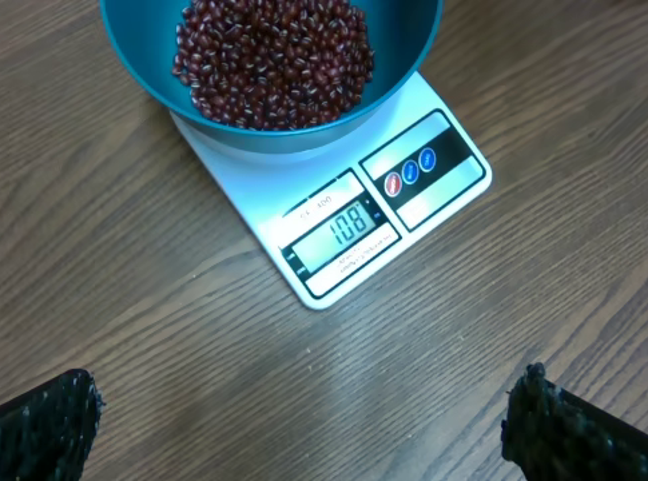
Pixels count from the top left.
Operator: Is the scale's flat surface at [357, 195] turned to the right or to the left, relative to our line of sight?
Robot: to the right
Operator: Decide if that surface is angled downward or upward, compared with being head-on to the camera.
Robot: upward
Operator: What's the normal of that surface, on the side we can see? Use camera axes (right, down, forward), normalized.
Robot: x=0.11, y=-0.12, z=-0.99
